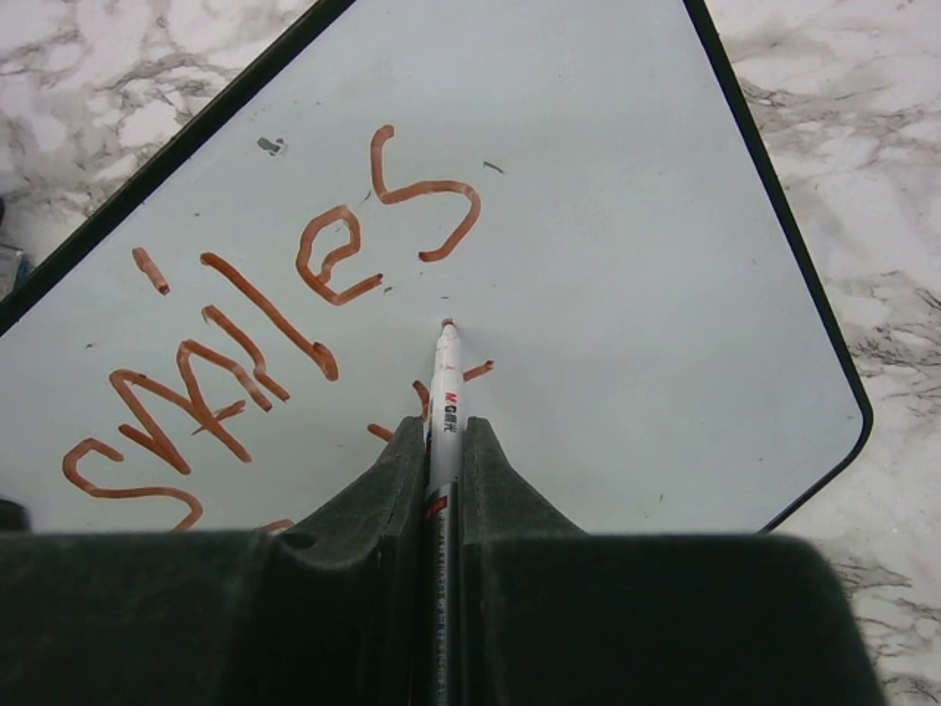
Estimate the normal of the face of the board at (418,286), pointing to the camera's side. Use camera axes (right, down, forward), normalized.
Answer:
(0.28, 0.40, -0.87)
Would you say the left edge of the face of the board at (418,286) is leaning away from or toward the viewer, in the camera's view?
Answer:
Toward.
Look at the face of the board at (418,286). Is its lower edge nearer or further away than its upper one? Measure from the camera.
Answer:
Further away.
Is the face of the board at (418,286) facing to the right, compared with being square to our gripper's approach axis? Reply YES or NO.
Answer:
YES
